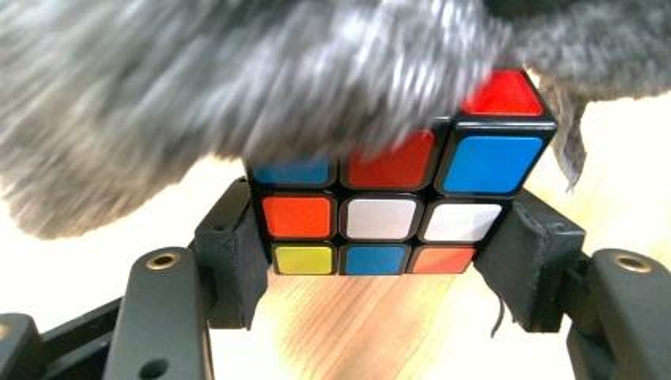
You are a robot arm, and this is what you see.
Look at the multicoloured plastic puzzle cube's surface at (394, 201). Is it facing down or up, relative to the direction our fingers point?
Down.
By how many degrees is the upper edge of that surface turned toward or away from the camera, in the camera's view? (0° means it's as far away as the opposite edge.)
Toward by 46 degrees.
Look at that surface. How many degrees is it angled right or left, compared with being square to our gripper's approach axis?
Right by 2 degrees.
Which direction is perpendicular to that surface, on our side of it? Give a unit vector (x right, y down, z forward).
(0.02, 0.68, -0.73)
